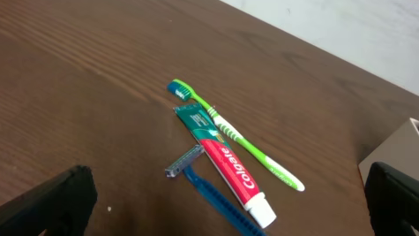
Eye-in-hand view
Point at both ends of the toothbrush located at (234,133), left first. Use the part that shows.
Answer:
(173,79) and (302,192)
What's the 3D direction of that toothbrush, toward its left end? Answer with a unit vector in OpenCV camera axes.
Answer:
x=-0.72, y=-0.64, z=0.26
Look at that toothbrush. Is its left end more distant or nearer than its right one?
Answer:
More distant
